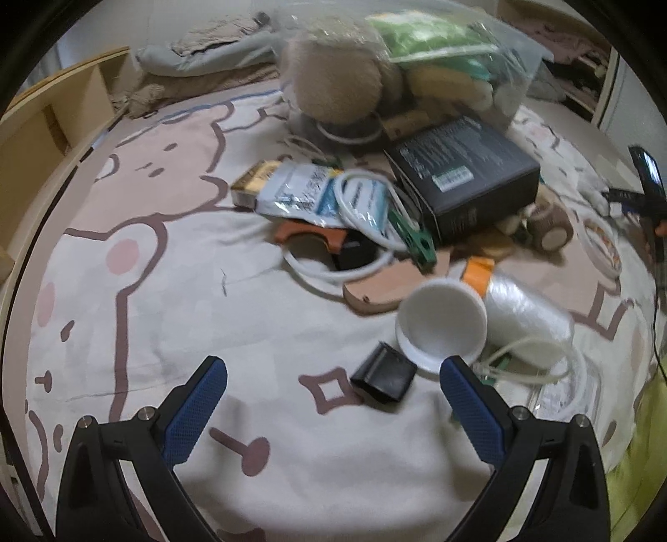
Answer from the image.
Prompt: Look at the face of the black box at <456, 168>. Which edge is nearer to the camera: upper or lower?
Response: Lower

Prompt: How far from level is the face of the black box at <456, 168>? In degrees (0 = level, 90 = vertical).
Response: 27°

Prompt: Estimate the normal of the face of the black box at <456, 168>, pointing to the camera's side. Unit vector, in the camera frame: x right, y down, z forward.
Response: x=-0.46, y=-0.45, z=-0.76

